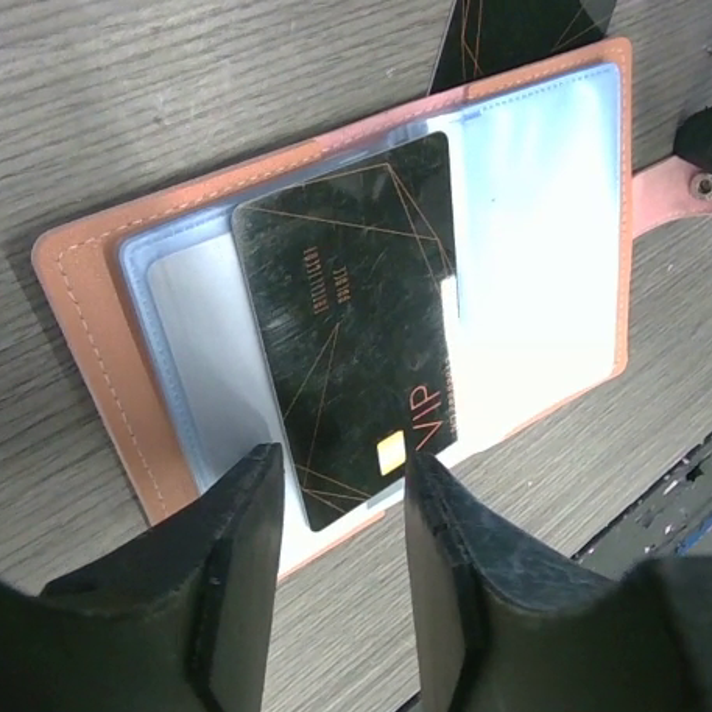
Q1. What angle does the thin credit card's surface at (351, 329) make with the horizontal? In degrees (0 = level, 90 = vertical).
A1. 3°

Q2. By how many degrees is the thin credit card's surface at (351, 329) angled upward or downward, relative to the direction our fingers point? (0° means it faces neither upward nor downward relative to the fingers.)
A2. Up by 24°

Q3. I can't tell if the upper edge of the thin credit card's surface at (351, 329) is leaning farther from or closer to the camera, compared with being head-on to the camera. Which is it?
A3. Closer

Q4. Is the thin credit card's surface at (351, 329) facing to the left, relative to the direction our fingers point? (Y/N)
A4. N

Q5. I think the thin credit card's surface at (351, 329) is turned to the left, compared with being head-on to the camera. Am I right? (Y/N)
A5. N

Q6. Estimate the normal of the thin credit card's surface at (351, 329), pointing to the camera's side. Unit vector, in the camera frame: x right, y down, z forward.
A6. x=0.55, y=0.34, z=-0.76

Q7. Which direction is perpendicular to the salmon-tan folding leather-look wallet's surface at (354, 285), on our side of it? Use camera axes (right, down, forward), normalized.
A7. x=0.54, y=0.34, z=-0.77

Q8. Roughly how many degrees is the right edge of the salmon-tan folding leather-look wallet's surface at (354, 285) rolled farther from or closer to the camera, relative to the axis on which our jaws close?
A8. Farther by 32°

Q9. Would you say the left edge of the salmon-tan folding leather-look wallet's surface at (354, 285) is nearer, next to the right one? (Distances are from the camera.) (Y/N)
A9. Y

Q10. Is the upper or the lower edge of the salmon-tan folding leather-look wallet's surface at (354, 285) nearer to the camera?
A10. Upper

